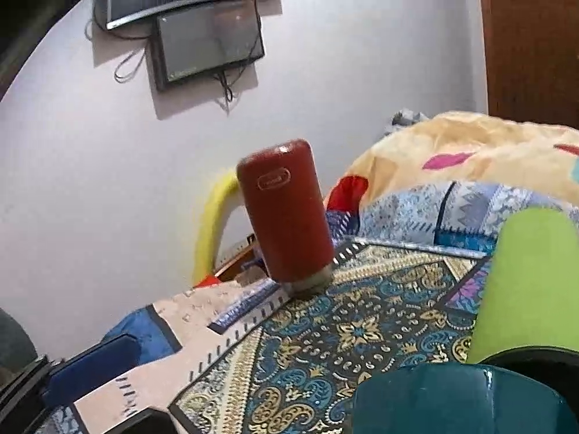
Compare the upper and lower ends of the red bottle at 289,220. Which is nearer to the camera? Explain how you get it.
Ends: upper 274,146; lower 309,294
Axis, lower to upper (right, down, forward): (-0.26, -0.93, -0.24)
Result: The upper end
